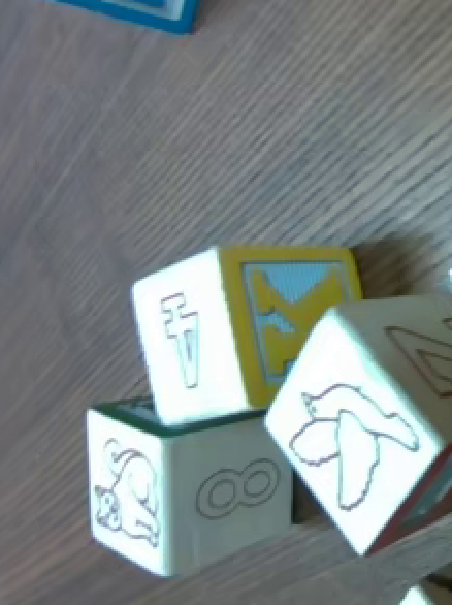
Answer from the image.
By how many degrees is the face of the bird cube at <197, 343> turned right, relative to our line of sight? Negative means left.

-60

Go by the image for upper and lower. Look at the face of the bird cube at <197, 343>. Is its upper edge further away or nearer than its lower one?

Nearer.

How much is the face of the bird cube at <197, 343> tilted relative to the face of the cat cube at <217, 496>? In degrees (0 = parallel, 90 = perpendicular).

90 degrees.

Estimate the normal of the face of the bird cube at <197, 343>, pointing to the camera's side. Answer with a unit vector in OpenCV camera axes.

[-0.85, 0.08, -0.52]

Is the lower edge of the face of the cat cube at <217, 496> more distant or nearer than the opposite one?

More distant.

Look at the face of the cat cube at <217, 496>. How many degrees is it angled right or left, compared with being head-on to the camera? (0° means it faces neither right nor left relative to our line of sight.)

Right by 34 degrees.

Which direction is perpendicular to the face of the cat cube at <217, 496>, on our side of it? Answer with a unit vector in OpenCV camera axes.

[0.52, 0.13, -0.84]

